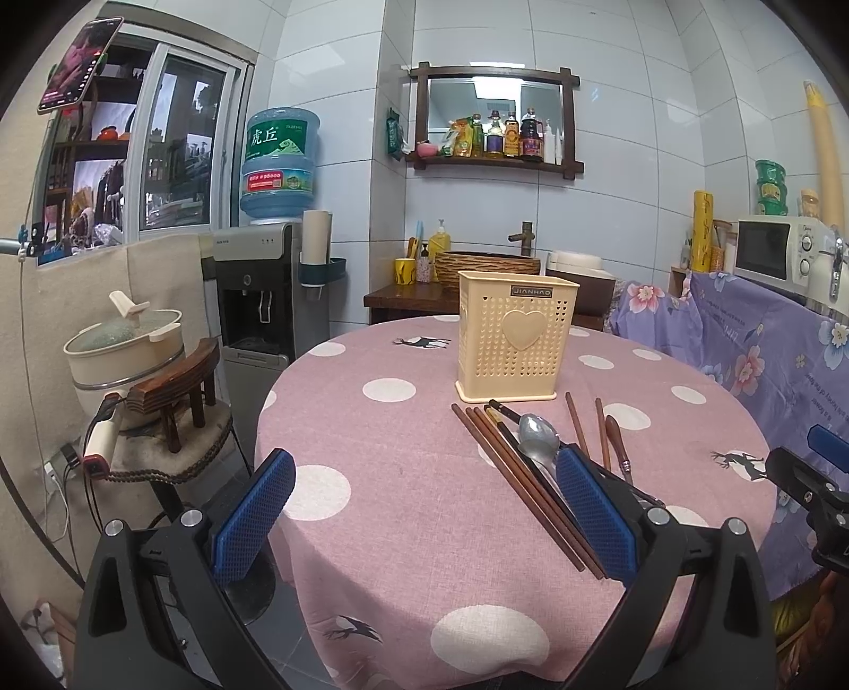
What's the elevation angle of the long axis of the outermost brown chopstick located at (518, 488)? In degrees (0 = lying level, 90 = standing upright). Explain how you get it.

Ends: upper (453, 403); lower (582, 570)
Axis, lower to upper (right, down, forward): x=-0.30, y=-0.34, z=0.89
Up: x=0.03, y=-0.95, z=-0.32
Result: 1 degree

